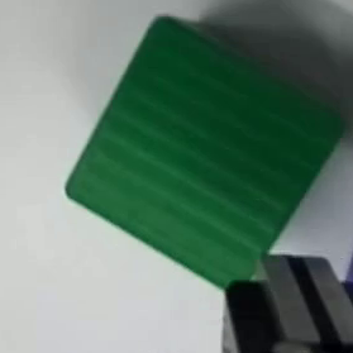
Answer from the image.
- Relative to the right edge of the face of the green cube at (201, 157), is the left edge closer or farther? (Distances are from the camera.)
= farther
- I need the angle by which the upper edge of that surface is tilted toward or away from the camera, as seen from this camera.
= toward the camera by 8°
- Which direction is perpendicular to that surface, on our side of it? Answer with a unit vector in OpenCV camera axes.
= [-0.19, 0.15, -0.97]
